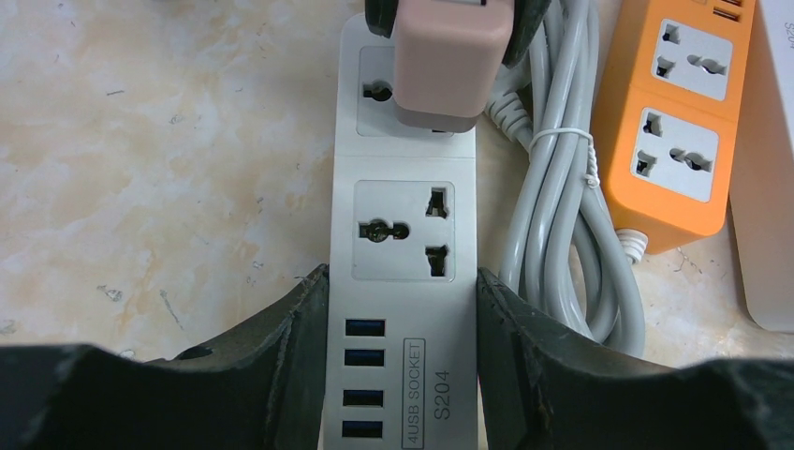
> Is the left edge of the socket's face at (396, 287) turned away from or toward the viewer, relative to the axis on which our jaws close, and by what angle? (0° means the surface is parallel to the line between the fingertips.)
1 deg toward
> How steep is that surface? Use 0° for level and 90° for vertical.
5 deg
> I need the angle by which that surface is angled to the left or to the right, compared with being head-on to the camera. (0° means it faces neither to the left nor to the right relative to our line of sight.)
0 deg
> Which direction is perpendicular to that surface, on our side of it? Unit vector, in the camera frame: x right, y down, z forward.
[0.00, -0.20, -0.98]
